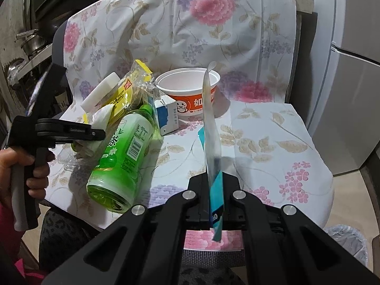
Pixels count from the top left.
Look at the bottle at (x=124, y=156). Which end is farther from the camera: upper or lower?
upper
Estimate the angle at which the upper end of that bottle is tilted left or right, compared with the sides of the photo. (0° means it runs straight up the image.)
right by 20°
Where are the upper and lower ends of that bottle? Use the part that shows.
(x=147, y=103) and (x=107, y=209)
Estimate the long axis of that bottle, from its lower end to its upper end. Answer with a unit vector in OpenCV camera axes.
(0.04, -0.71, 0.70)
